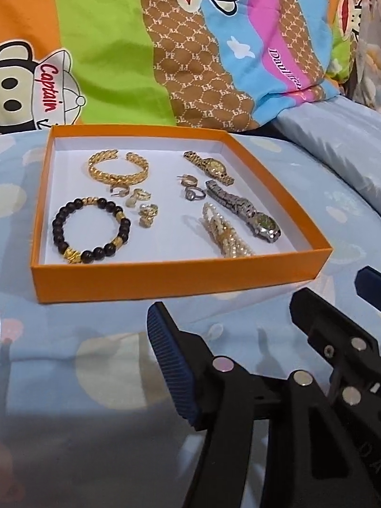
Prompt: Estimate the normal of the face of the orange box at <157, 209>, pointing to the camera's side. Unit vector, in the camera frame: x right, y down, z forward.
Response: [0.25, -0.70, -0.67]

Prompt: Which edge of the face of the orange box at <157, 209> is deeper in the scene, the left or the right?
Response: the right edge

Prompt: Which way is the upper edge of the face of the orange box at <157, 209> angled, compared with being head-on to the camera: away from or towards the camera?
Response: away from the camera

